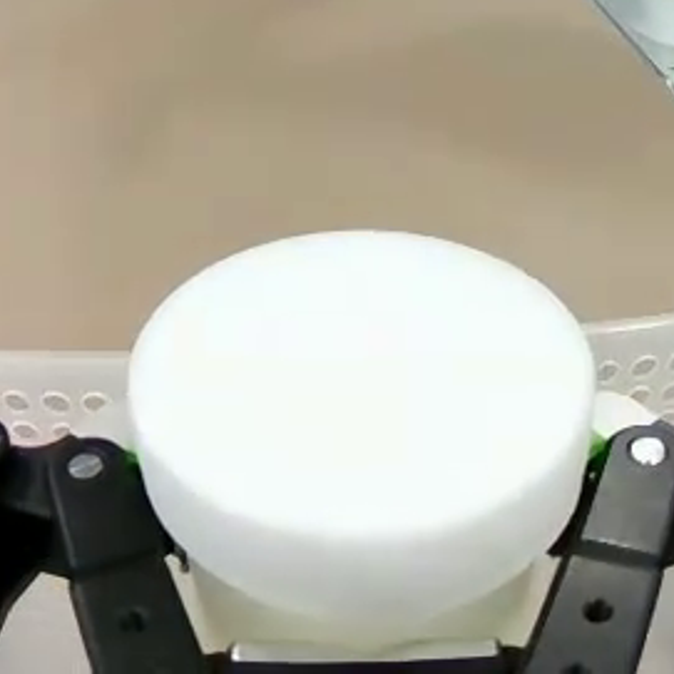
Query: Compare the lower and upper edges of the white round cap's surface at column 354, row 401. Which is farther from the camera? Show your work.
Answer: Normal (right, down, forward): x=-0.05, y=-0.72, z=-0.70
Result: upper
